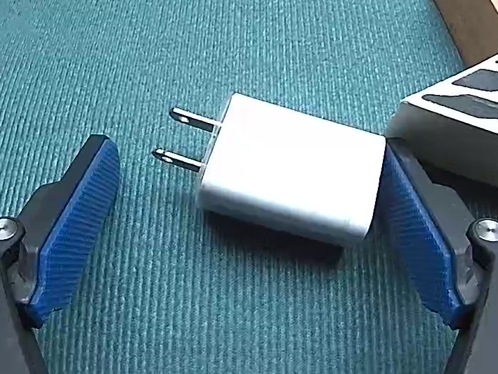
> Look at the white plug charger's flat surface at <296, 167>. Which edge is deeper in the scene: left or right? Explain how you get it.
Normal (right, down, forward): x=0.08, y=-0.26, z=-0.96
Result: Right
